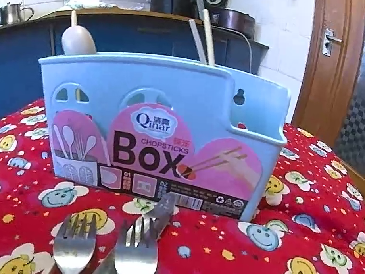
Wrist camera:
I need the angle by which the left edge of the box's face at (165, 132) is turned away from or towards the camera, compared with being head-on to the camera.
away from the camera by 12°

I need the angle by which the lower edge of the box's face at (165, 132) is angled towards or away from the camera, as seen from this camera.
away from the camera by 19°

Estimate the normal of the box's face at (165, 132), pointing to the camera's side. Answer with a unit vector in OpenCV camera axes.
(-0.13, 0.34, -0.93)

